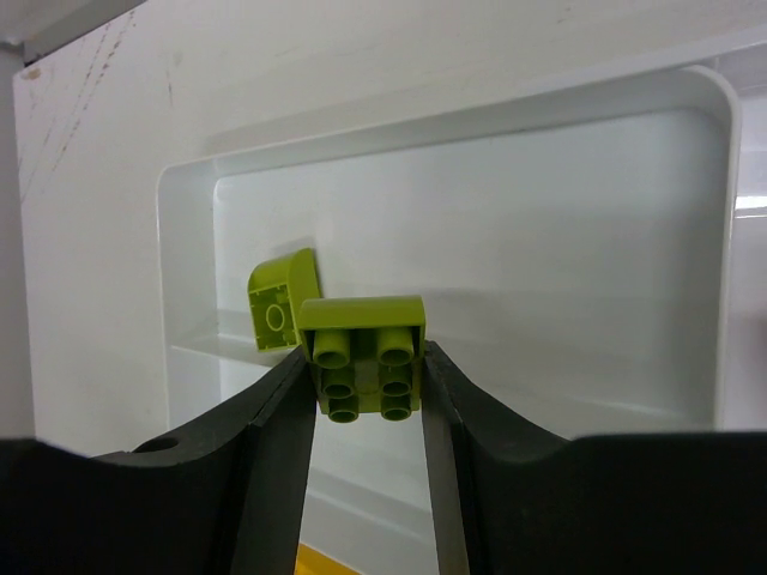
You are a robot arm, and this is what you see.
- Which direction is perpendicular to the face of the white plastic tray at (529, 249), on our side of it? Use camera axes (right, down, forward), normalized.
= [-0.60, 0.08, -0.80]
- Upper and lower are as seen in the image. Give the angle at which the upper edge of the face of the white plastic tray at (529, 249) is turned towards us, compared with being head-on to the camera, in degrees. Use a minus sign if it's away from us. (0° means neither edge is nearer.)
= 1
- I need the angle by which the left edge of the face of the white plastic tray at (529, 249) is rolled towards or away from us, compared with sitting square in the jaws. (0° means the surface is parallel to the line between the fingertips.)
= 36 degrees away
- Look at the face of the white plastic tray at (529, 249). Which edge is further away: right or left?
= Left
